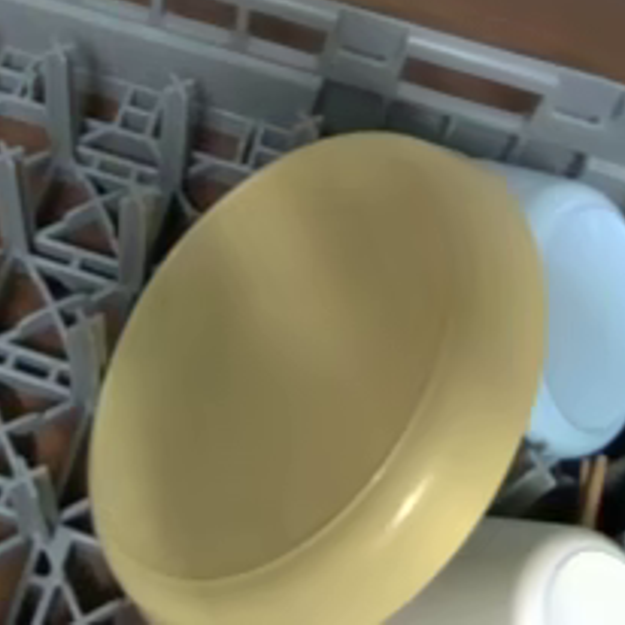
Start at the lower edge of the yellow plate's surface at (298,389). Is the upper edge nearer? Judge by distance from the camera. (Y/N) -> N
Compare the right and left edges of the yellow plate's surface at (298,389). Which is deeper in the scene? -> The left edge
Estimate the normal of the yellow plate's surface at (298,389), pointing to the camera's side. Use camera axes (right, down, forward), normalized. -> [-0.61, -0.47, -0.64]
